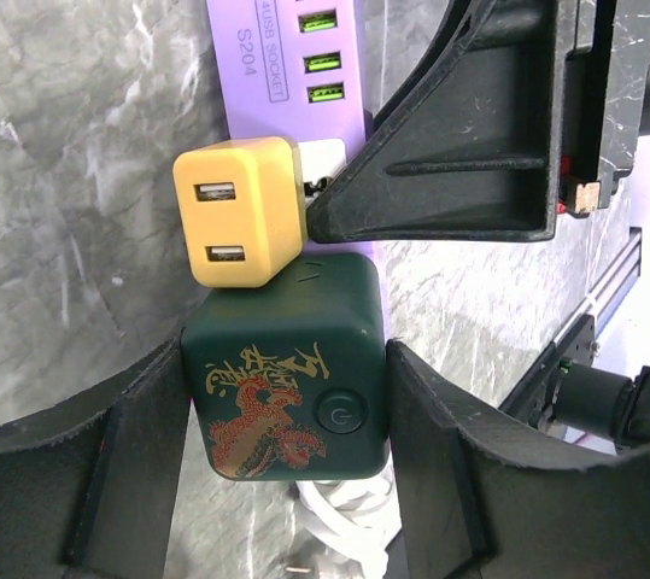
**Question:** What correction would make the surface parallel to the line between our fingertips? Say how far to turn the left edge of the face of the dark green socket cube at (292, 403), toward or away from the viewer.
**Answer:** Turn it 6° toward the viewer.

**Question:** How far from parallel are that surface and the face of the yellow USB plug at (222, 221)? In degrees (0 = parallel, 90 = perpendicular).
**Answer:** 4°.

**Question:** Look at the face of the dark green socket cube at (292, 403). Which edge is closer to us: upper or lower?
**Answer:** The upper edge.

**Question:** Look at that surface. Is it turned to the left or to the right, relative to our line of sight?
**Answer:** To the left.

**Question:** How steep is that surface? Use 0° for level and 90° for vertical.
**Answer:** 49°.

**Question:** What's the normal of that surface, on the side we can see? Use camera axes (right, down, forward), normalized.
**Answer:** x=-0.09, y=0.30, z=-0.95

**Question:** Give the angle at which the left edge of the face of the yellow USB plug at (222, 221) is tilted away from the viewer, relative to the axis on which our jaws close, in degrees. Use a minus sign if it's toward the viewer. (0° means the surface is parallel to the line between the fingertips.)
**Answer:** 9

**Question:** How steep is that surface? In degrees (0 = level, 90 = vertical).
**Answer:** 52°.

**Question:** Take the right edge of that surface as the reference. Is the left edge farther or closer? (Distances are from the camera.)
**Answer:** Farther.

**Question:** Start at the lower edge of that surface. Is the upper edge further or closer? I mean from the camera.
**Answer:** Closer.

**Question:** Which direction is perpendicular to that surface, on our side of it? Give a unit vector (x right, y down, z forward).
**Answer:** x=-0.14, y=0.35, z=-0.93

